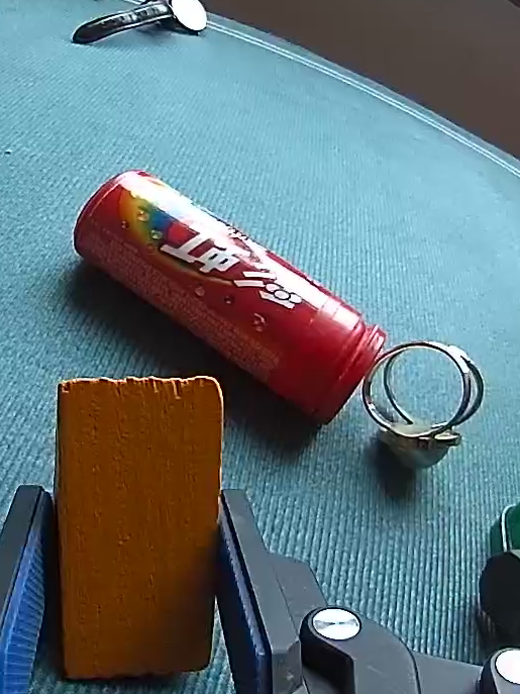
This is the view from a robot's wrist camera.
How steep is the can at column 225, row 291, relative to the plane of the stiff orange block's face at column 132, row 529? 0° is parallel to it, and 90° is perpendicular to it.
20°
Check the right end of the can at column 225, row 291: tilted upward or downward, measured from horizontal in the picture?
Down
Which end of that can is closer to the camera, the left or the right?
Right
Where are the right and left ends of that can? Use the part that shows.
column 357, row 388 and column 89, row 197
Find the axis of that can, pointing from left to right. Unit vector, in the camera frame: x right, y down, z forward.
[0.80, 0.59, -0.07]
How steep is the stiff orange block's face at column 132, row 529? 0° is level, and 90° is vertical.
45°
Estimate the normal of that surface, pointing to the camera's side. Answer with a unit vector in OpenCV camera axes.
[0.31, 0.04, -0.95]
